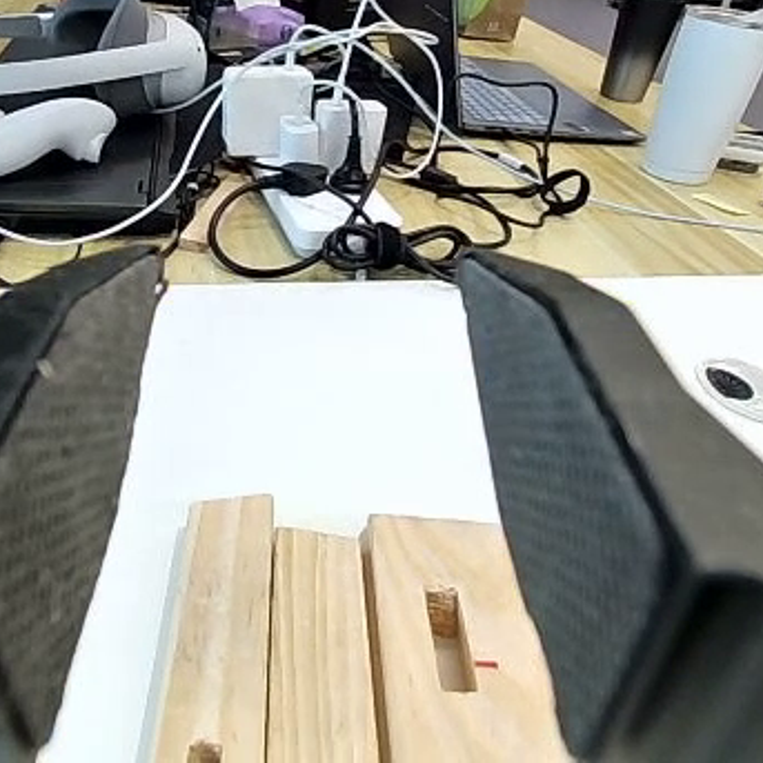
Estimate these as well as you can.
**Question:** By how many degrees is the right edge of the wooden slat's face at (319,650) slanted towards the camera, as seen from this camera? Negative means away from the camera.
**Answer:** -4

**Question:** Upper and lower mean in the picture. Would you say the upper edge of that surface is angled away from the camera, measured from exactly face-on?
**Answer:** Yes.

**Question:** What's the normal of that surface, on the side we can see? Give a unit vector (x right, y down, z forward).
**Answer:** x=0.11, y=-0.75, z=-0.66

